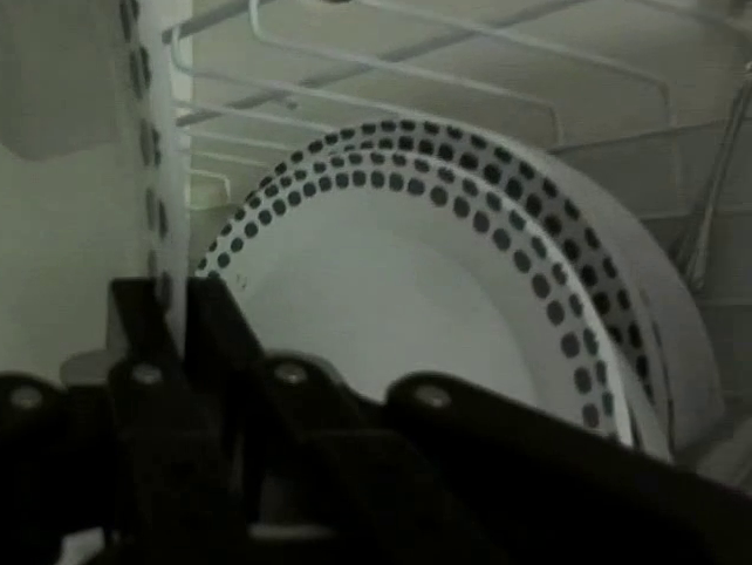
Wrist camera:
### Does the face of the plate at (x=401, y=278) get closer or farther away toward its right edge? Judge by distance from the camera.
closer

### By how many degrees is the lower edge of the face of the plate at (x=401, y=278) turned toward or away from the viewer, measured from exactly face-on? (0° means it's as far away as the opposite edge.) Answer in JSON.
{"direction": "toward", "degrees": 4}

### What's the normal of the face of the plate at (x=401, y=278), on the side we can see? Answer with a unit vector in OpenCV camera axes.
[-0.64, -0.05, -0.77]

